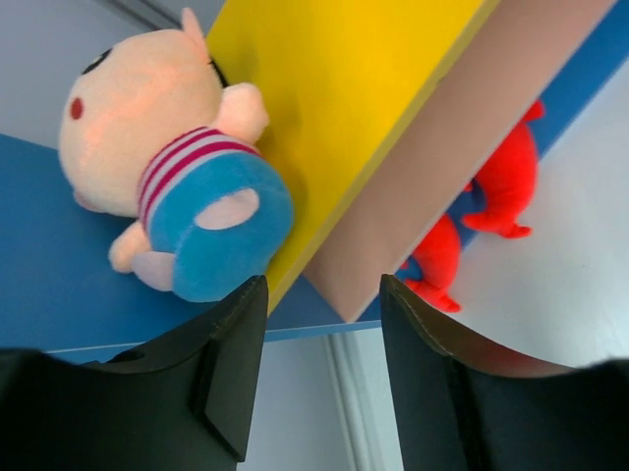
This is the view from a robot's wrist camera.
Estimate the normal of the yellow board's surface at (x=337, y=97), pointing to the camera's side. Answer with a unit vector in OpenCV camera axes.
[-0.56, -0.13, -0.82]

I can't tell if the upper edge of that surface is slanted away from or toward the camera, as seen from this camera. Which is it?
away from the camera

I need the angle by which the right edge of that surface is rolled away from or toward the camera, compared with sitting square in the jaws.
32° toward the camera

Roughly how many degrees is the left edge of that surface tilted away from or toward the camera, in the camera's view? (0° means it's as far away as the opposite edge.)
34° away from the camera

